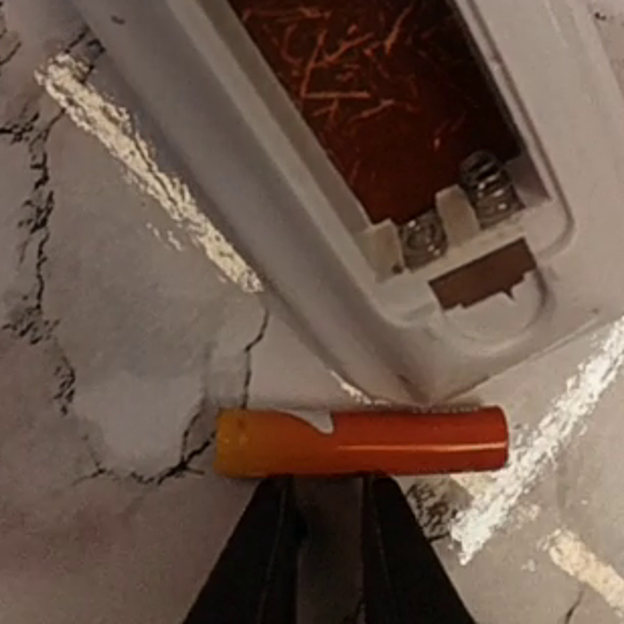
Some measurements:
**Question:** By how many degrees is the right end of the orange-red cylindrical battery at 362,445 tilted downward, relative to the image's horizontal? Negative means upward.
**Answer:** -2

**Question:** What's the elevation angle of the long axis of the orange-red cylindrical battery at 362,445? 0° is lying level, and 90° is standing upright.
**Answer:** 2°.

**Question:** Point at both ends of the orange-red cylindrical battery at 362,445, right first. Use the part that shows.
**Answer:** 507,435 and 216,446

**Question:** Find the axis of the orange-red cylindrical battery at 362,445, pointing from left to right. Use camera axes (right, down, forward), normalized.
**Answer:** (1.00, -0.02, 0.02)

